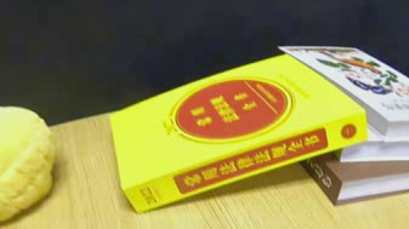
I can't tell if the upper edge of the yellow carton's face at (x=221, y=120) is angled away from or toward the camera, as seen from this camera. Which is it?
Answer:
Away.
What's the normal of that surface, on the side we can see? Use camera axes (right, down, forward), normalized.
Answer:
(-0.32, -0.79, -0.53)
